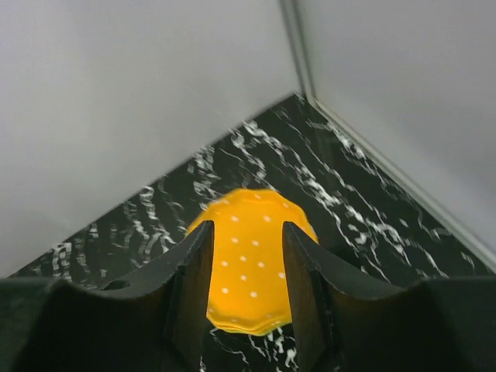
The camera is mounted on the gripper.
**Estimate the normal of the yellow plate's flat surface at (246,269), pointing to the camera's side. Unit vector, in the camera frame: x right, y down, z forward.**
x=-0.28, y=-0.39, z=-0.88

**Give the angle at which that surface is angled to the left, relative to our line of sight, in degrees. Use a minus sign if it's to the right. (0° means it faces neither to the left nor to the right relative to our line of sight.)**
17

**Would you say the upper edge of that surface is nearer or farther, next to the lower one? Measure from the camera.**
farther

